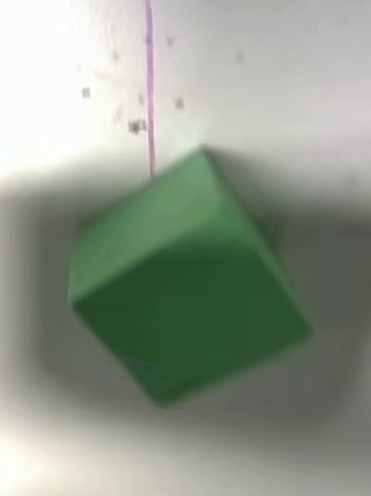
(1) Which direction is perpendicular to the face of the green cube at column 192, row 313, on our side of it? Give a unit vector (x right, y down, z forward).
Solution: (0.11, 0.42, -0.90)
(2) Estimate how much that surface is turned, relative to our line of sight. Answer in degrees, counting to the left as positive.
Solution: -7
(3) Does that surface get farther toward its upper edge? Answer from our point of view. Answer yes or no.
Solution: no
